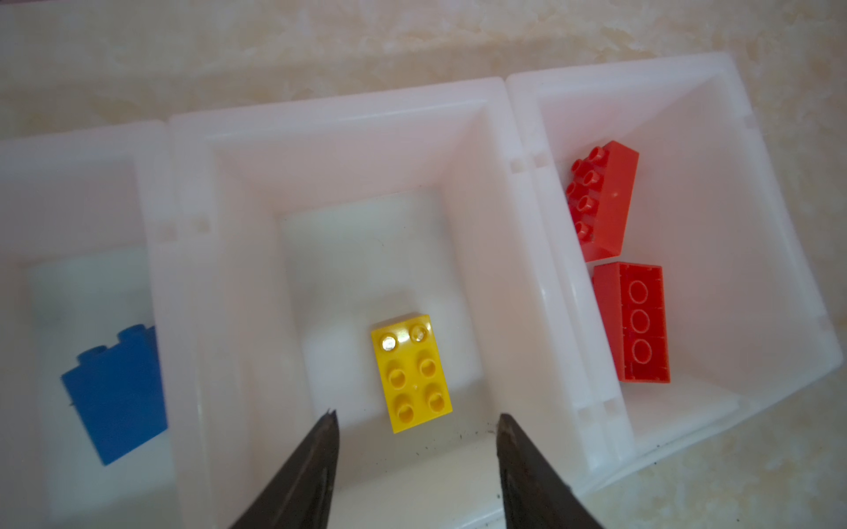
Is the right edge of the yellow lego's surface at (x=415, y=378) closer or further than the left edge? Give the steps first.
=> Normal (right, down, forward): [0.18, -0.13, -0.97]
Result: Further.
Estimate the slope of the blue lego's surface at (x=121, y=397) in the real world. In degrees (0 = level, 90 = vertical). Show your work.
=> Normal (right, down, forward): [0.14, -0.13, -0.98]
Up: [0.18, -0.14, -0.97]
Result: 2°.
